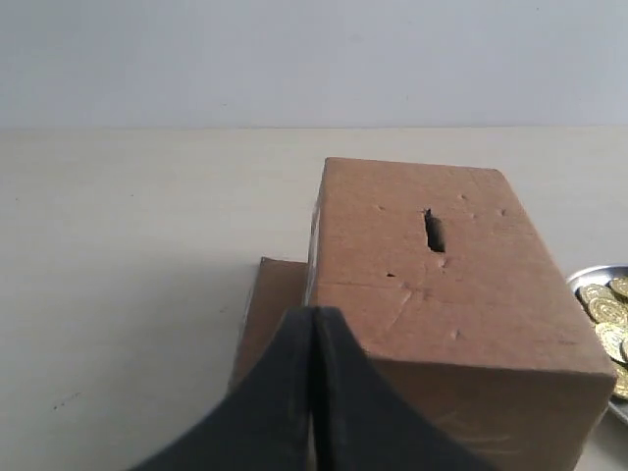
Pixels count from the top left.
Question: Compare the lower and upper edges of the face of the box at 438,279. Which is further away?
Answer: The upper edge

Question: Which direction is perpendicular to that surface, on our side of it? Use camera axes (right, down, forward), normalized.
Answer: x=0.05, y=-0.81, z=-0.59

